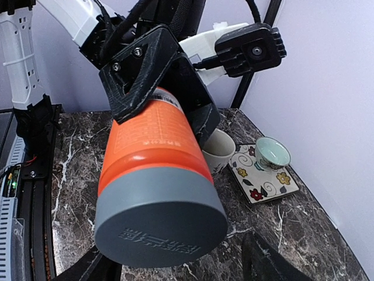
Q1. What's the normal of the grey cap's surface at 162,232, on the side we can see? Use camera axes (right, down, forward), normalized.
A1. (0.21, 0.50, -0.84)

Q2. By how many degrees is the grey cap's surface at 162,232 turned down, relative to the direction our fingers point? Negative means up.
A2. 5

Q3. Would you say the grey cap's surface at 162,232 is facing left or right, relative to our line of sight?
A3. Right

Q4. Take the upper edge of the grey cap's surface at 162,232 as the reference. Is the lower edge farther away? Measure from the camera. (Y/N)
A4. Y

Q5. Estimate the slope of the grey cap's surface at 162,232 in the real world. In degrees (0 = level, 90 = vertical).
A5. 79 degrees

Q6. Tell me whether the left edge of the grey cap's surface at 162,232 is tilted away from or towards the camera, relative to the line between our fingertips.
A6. Towards the camera

